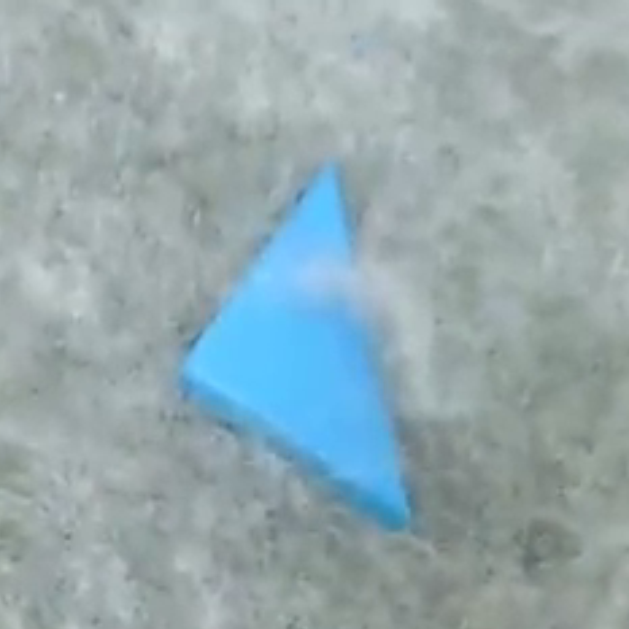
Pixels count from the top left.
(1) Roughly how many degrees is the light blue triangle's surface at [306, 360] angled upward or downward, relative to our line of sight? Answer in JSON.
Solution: {"direction": "up", "degrees": 27}
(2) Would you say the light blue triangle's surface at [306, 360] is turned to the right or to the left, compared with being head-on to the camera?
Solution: right
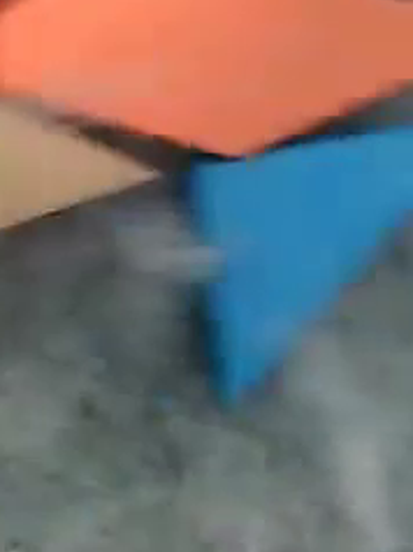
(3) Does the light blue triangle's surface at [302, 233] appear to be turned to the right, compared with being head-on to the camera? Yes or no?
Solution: yes
